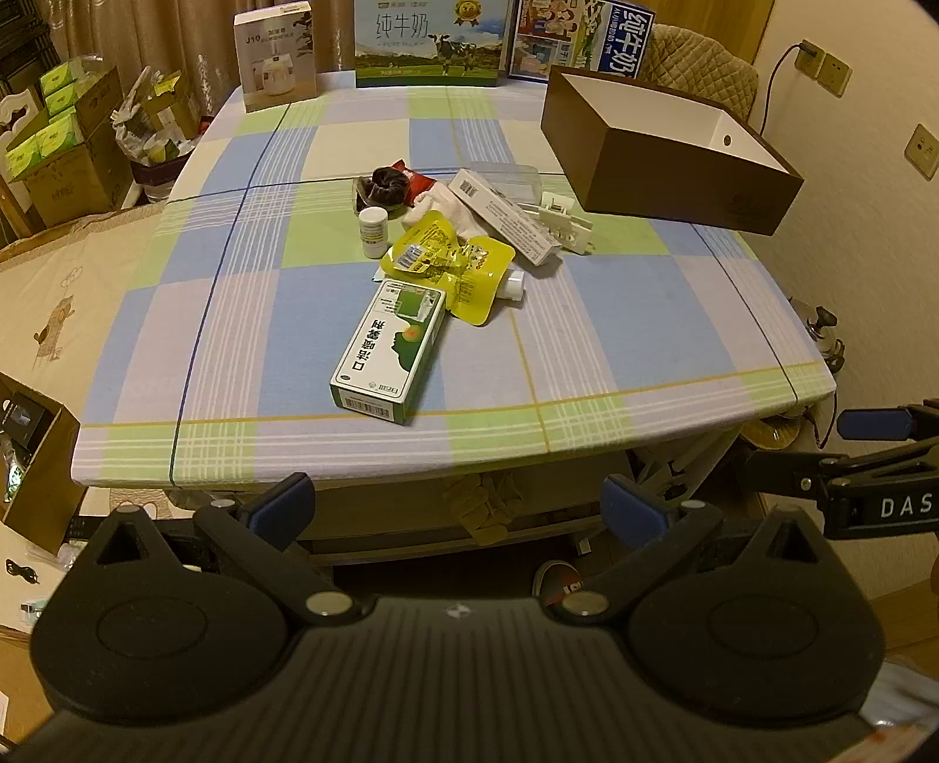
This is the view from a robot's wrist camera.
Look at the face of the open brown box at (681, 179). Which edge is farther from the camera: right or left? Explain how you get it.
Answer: Normal (right, down, forward): (0.09, 0.85, -0.51)
Result: Right.
